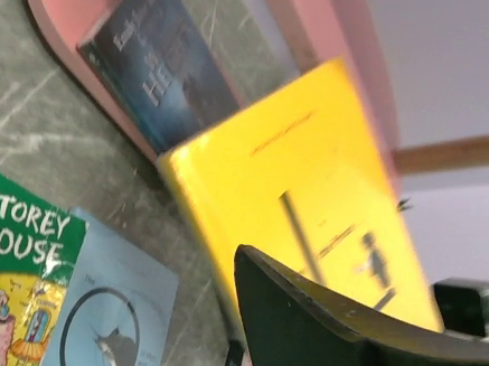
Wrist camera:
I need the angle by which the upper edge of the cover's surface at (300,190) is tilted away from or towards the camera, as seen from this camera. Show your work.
Normal (right, down, forward): x=0.66, y=-0.09, z=-0.75
Result: Away by 6°
